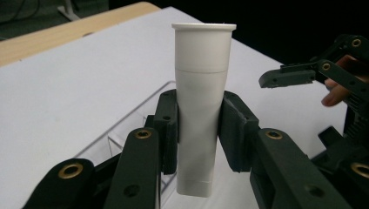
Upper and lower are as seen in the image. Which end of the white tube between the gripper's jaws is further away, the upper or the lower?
lower

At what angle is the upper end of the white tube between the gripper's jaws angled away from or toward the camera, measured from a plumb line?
away by 26 degrees

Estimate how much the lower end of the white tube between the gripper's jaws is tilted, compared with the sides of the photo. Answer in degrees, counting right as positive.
-3

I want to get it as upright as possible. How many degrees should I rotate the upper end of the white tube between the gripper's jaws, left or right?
turn it right by 20 degrees

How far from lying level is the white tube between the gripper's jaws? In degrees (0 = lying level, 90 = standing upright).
58 degrees

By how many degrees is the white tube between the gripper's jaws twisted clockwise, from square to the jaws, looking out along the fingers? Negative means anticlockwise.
2

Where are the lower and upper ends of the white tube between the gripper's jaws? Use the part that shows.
(193, 196) and (202, 23)

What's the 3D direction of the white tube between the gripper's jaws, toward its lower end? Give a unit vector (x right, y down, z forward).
(-0.03, 0.94, 0.33)

